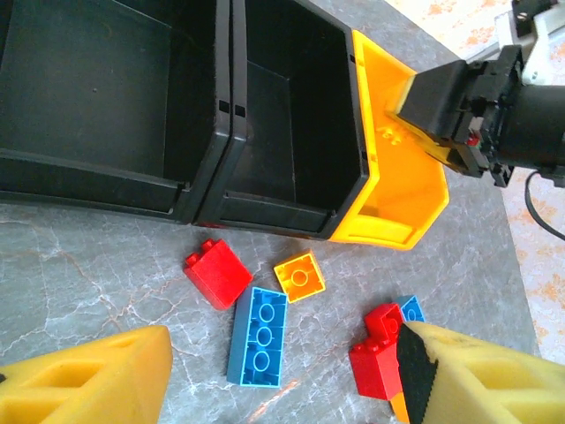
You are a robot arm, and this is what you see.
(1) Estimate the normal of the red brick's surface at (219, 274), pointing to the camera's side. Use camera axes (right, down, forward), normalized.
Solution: [0.59, -0.25, -0.77]
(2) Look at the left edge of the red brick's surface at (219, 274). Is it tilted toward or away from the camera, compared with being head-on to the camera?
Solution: toward
